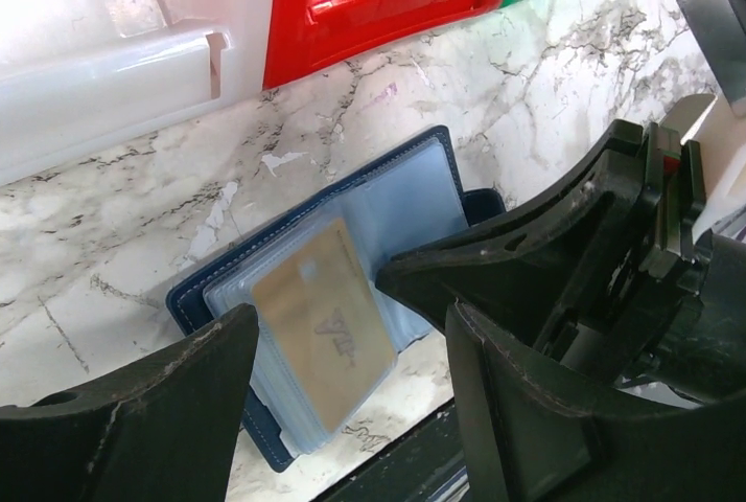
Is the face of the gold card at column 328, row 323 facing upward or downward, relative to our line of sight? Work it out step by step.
Normal (right, down, forward): x=0.72, y=0.12, z=-0.68
Result: downward

